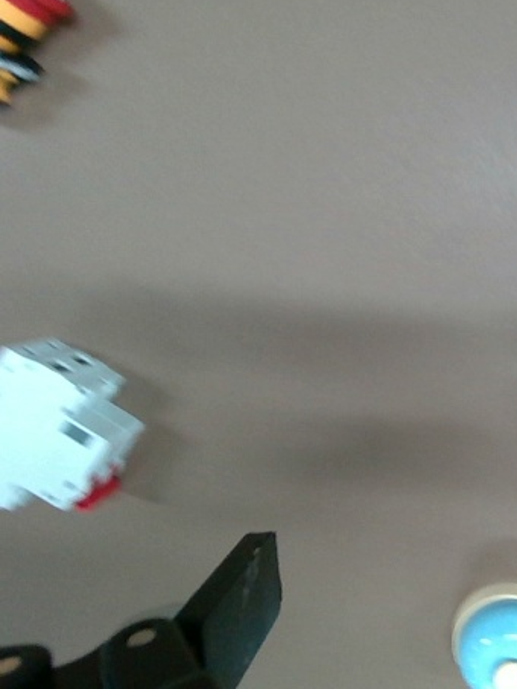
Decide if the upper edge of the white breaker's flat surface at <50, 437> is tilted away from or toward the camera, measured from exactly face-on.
Toward
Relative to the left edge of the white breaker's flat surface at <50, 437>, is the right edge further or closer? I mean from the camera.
Closer
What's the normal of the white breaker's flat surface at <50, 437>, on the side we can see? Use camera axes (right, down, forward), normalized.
(-0.28, 0.13, -0.95)
